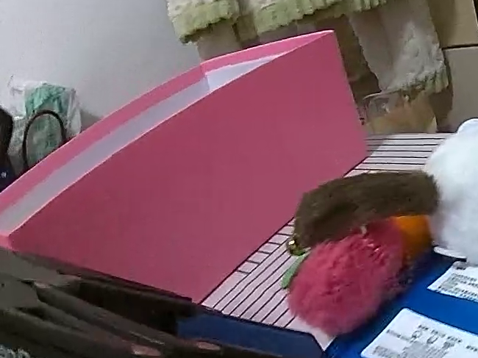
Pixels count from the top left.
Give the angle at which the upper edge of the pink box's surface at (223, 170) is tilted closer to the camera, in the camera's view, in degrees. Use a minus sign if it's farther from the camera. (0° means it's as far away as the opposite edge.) 0
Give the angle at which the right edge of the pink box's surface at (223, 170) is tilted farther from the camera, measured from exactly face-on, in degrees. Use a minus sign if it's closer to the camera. 34
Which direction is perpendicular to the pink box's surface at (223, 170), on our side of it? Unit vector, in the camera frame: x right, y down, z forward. (0.58, 0.02, -0.82)
